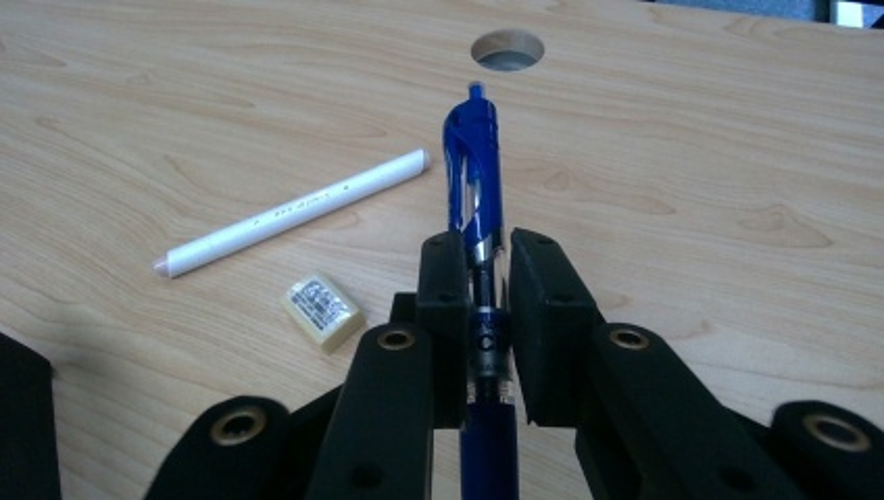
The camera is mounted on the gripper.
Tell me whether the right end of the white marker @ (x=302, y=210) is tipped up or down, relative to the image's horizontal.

Up.

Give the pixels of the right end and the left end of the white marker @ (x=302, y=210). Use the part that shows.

(x=429, y=158) and (x=155, y=270)

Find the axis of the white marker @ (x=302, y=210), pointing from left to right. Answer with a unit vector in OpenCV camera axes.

[0.90, -0.40, 0.18]

